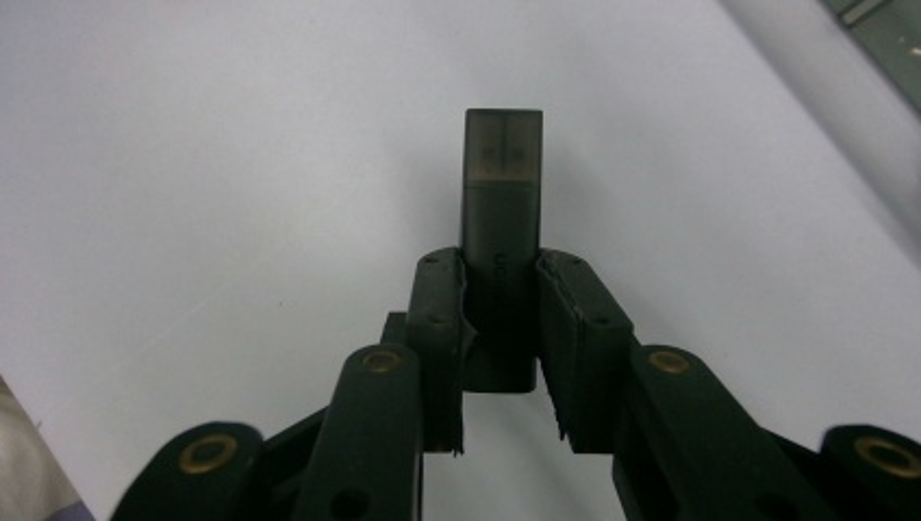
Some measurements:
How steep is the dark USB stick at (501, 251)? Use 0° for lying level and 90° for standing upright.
13 degrees
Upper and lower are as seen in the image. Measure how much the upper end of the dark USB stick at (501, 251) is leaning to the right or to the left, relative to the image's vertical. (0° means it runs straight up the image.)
0 degrees
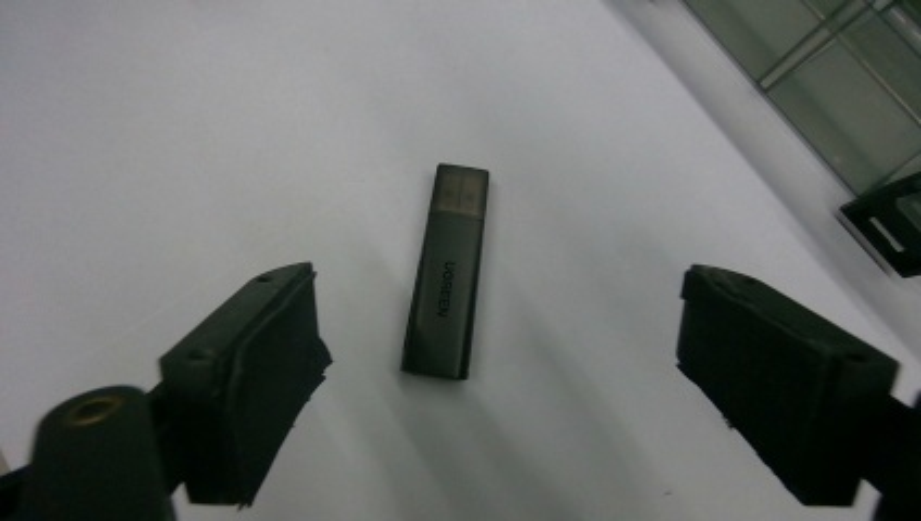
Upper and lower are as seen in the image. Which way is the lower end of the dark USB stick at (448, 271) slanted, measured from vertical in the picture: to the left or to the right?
To the left
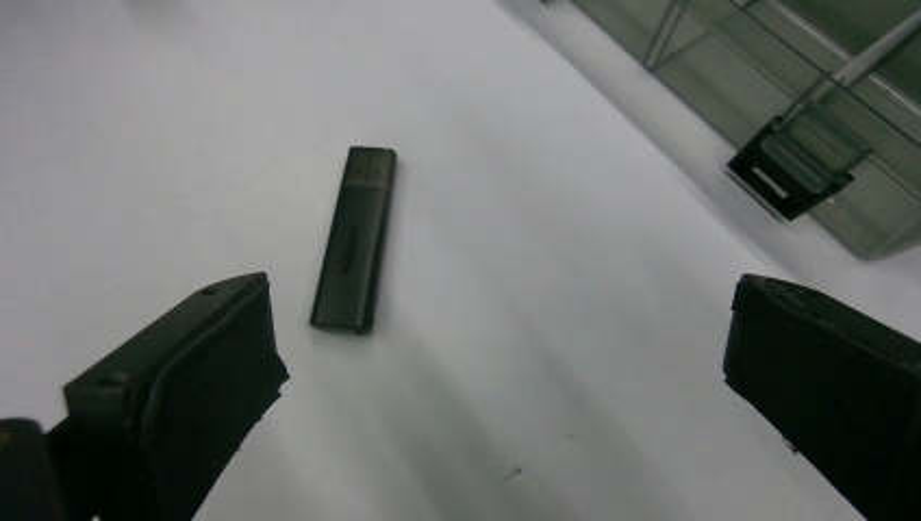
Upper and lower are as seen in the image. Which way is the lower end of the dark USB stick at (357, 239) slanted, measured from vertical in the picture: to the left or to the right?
To the left
